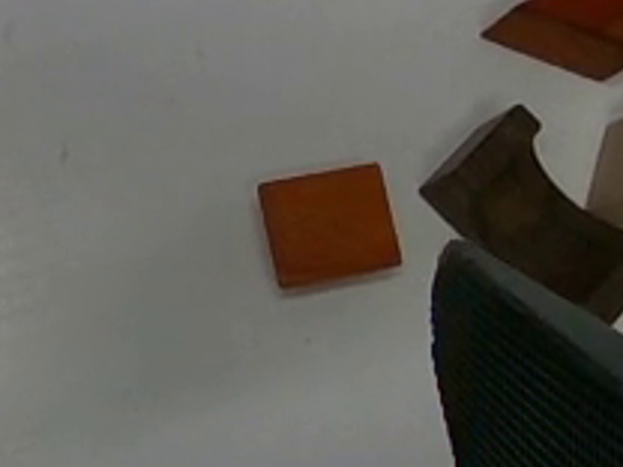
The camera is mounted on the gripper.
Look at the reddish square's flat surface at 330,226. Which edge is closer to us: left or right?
left
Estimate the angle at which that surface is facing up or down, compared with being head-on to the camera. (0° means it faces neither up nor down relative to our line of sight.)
9° up
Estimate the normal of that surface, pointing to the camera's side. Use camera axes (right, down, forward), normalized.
[0.25, -0.15, -0.96]
